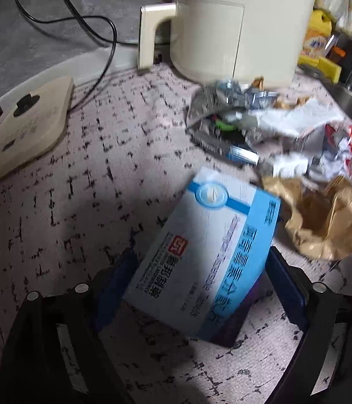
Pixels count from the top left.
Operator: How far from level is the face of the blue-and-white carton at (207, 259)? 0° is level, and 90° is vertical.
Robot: 3°
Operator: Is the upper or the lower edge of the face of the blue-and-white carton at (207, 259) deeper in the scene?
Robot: upper
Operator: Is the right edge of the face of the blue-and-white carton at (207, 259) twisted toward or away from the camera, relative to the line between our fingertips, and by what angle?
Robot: 5° away
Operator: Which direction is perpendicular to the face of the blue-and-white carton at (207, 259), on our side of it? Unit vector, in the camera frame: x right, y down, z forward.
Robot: x=0.00, y=-0.49, z=-0.87
